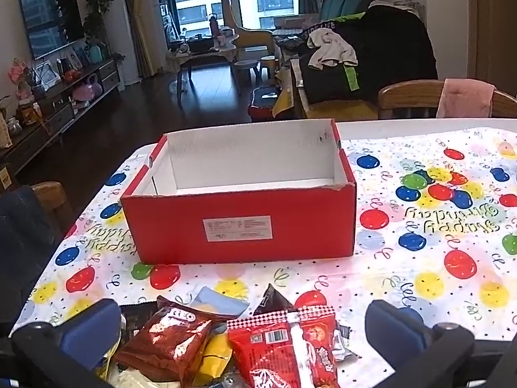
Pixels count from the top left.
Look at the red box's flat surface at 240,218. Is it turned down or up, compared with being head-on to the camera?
Down.
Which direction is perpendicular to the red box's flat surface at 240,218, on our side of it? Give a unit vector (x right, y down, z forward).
[-0.06, 0.55, -0.83]
